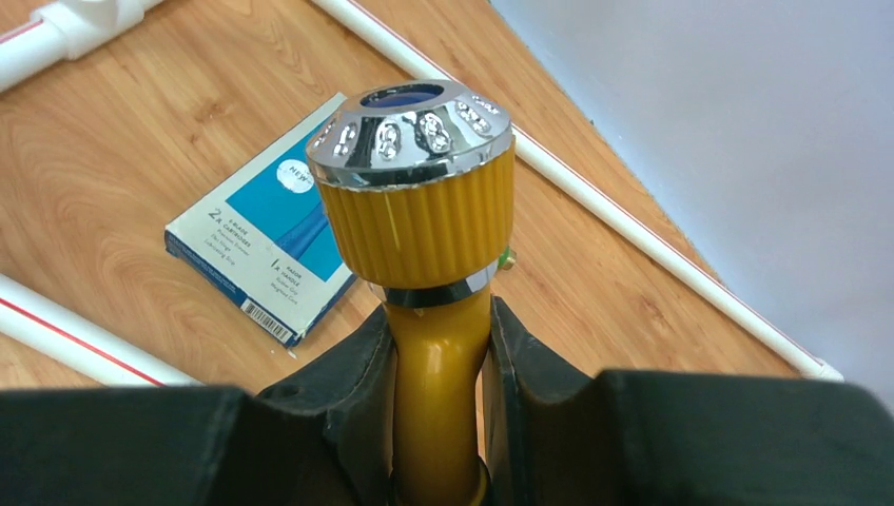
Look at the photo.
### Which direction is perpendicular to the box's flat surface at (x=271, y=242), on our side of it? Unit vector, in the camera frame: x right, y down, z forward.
(0.49, -0.39, -0.78)

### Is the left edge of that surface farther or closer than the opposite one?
Closer

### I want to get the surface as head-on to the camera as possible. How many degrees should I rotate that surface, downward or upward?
Turn it 25° down

